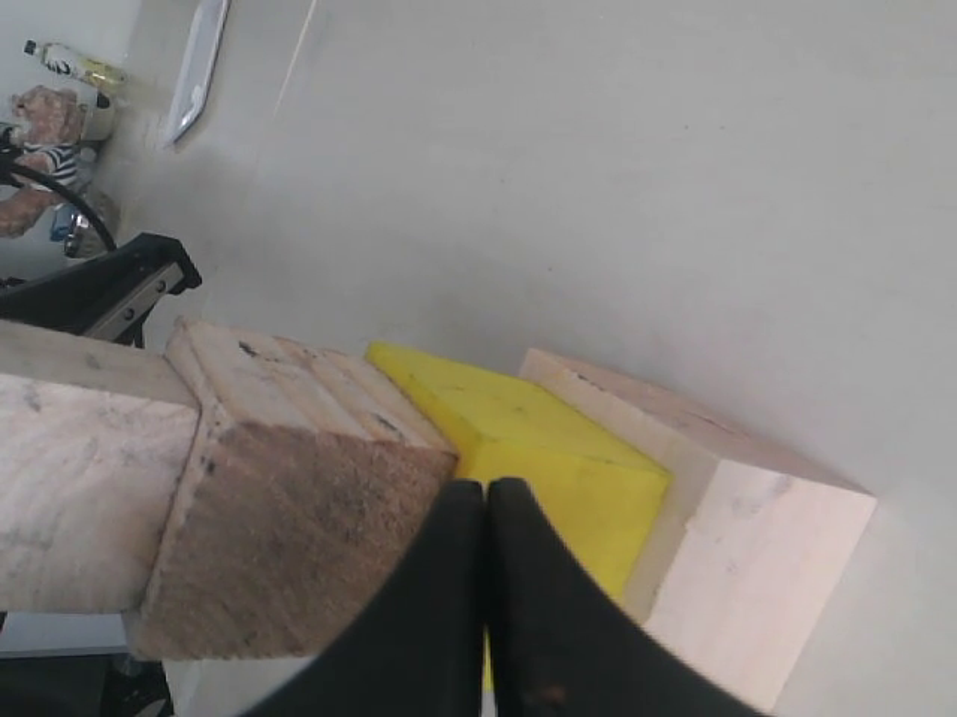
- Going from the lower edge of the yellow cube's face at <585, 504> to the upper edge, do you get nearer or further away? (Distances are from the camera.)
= nearer
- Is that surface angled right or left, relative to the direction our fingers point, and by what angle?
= 29 degrees right
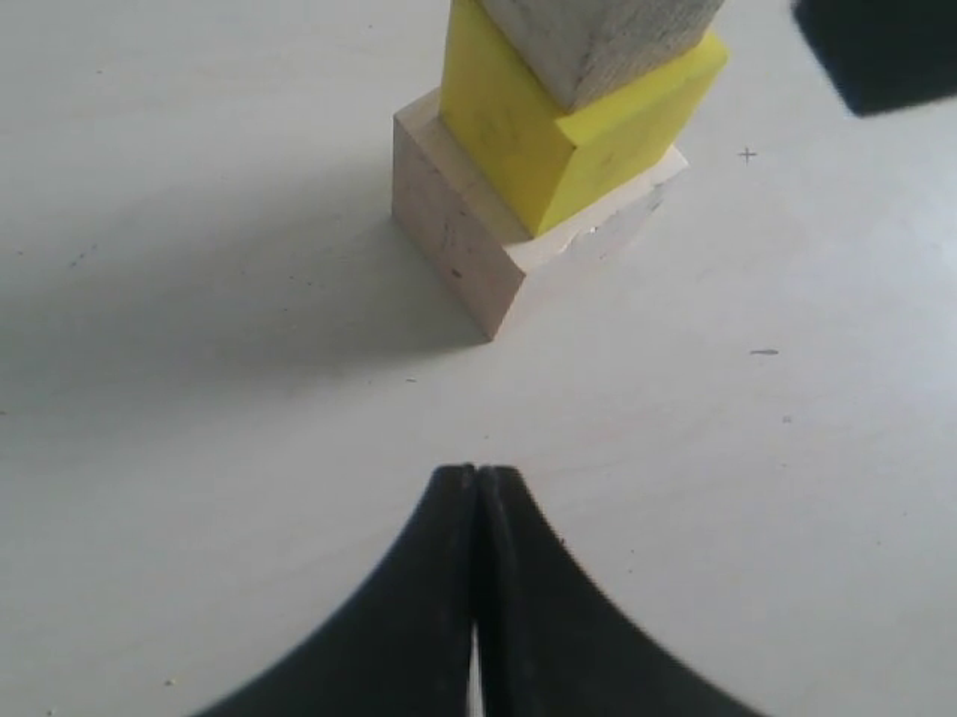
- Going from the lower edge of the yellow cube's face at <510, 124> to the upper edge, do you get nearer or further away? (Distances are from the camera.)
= nearer
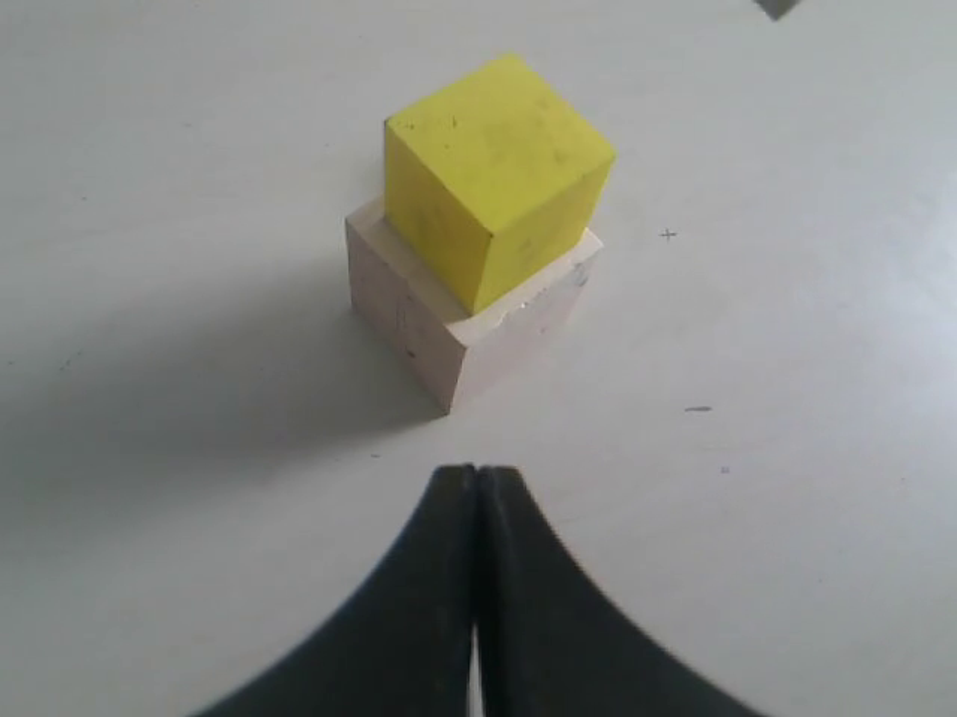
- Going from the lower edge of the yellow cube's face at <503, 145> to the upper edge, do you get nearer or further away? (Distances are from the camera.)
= further away
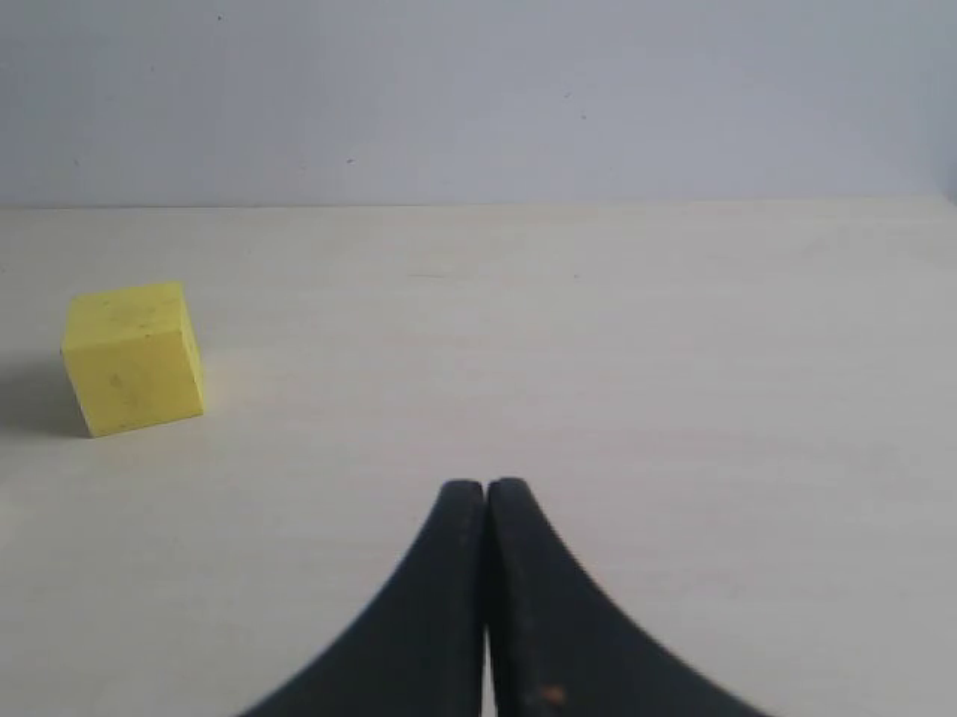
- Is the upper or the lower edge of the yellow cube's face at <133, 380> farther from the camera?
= lower
